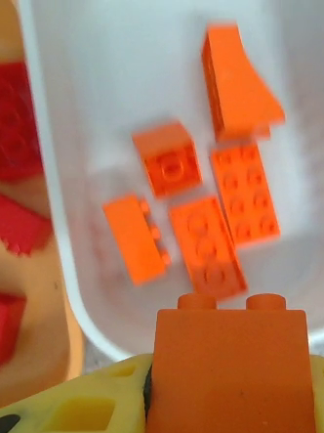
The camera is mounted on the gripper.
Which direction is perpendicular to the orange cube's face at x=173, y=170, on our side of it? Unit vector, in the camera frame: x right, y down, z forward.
(0.15, 0.47, -0.87)
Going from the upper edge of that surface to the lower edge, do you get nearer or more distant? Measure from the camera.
more distant
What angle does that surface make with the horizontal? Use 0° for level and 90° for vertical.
34°
